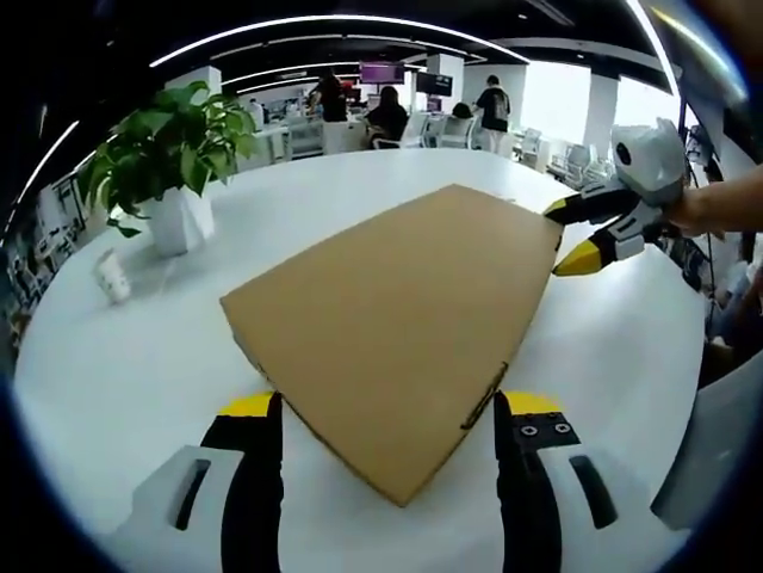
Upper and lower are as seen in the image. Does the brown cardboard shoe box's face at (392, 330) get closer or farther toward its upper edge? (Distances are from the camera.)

Farther.

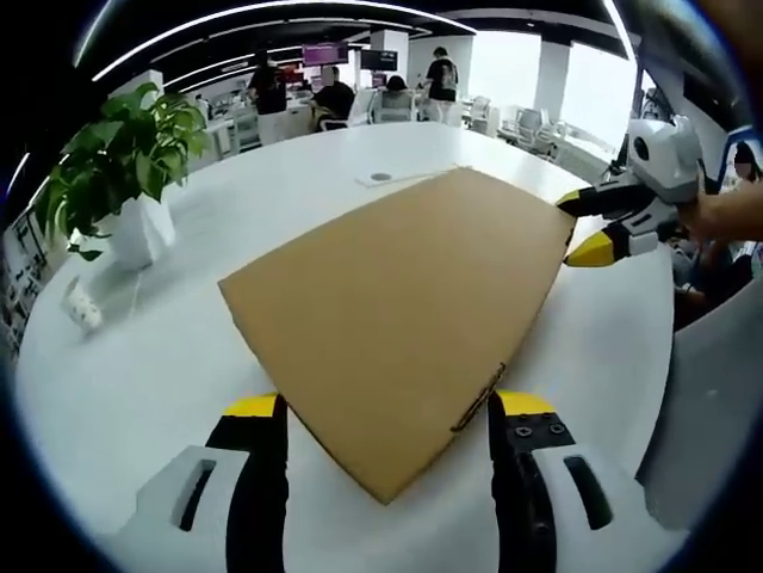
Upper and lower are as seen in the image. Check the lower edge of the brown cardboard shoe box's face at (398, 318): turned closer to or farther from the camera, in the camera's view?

Closer to the camera.

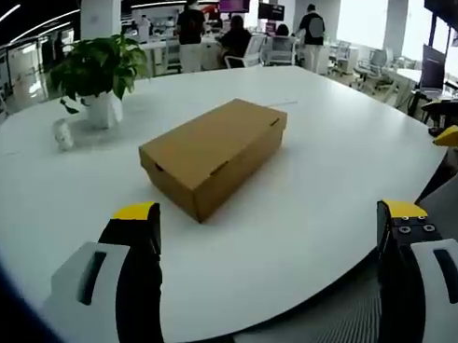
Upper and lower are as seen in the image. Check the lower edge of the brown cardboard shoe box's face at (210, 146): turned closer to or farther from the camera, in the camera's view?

Closer to the camera.

